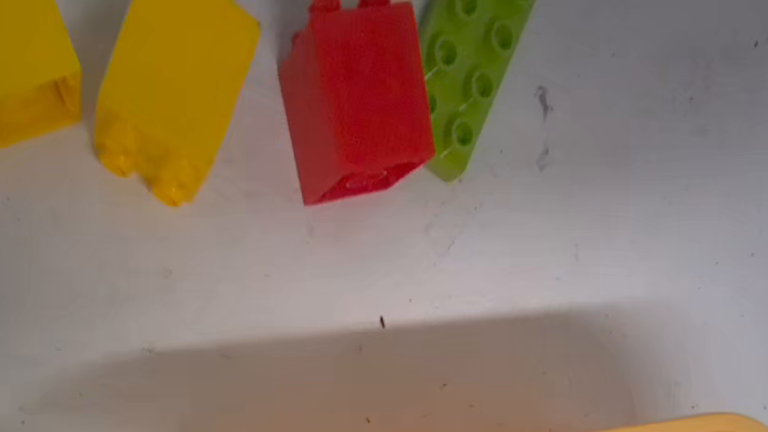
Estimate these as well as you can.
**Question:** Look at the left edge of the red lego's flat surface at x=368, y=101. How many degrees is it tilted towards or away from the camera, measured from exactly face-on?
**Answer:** Towards by 27°

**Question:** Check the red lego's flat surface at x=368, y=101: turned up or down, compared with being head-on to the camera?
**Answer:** Up

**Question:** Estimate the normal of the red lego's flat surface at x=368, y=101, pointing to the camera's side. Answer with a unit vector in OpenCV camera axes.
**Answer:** x=0.44, y=-0.23, z=-0.87

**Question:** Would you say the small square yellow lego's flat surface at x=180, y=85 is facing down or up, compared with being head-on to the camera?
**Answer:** Up

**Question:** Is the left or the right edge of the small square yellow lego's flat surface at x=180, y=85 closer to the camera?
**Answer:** Left

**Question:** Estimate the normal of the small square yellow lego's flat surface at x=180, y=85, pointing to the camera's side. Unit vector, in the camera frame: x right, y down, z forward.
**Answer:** x=0.44, y=-0.22, z=-0.87

